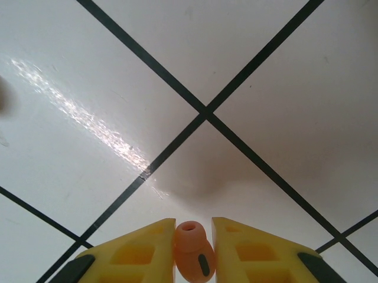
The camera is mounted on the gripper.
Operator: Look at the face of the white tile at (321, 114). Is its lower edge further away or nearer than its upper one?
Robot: Further away.
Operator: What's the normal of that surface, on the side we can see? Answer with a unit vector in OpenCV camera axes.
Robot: (-0.03, 0.36, -0.93)
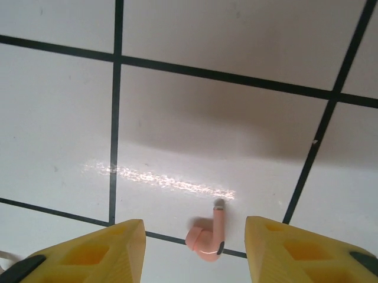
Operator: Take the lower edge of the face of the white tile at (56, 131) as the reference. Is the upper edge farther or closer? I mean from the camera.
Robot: Closer.
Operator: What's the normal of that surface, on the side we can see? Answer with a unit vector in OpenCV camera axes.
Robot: (-0.14, 0.35, -0.93)
